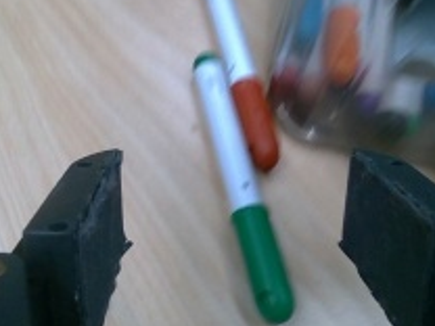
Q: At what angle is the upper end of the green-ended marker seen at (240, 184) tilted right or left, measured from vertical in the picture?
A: 17 degrees left
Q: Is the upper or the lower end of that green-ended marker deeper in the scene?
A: the upper end
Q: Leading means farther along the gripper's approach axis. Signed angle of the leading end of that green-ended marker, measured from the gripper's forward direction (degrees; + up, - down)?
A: 42
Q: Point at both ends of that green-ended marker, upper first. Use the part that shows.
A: (201, 53) and (281, 321)
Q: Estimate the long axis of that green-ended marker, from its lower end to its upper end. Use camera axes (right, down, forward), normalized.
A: x=-0.24, y=-0.86, z=0.45
